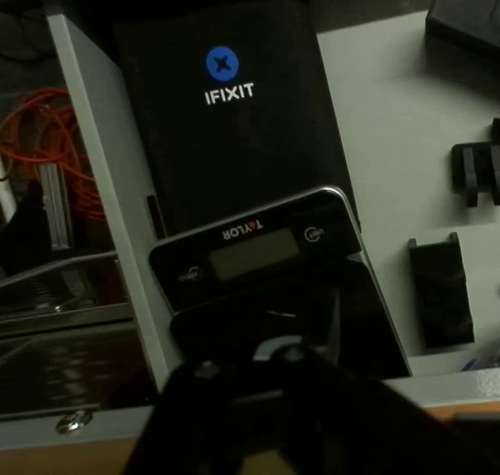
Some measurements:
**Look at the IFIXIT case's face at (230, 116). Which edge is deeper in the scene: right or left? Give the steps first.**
Normal (right, down, forward): (-0.31, 0.27, -0.91)
Result: left

